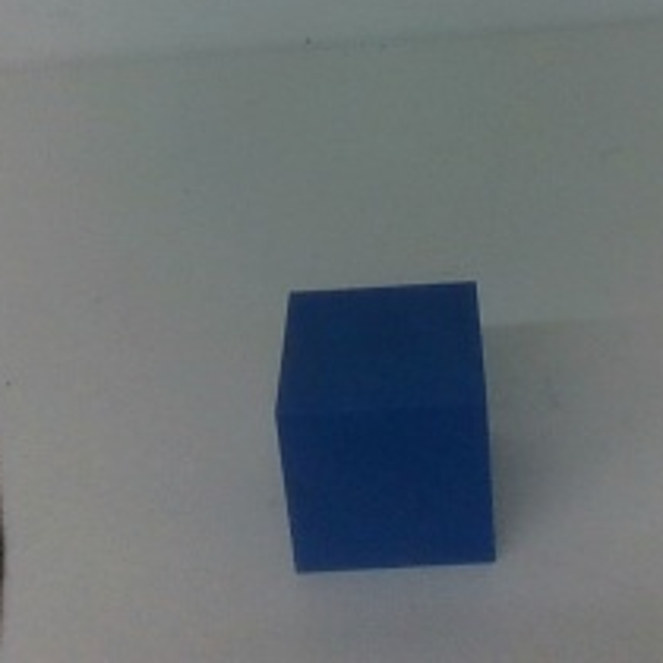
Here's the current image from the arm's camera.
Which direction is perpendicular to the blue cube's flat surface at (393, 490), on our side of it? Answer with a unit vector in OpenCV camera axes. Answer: [-0.01, 0.58, -0.81]
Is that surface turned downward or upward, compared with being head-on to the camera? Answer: down
